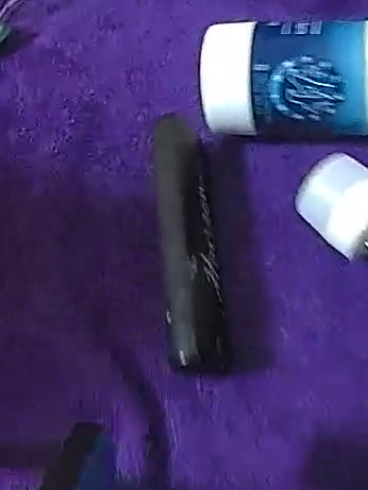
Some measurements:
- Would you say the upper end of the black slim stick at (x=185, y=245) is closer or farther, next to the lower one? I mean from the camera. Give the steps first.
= Ends: upper (x=172, y=114); lower (x=201, y=375)
Axis, lower to upper (right, down, forward): x=-0.10, y=-0.88, z=0.46
Result: farther
